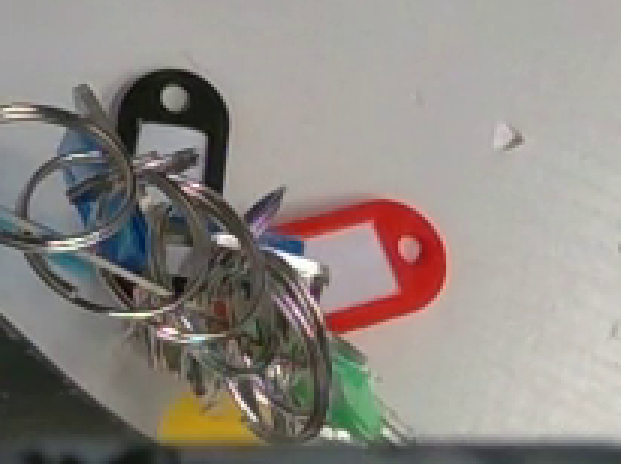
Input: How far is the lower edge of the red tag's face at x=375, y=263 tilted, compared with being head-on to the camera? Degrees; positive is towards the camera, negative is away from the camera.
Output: 7
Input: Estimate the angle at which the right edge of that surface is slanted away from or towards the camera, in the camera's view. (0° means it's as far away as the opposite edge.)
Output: 17° away
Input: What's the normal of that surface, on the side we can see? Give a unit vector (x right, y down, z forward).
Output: x=0.24, y=-0.14, z=-0.96
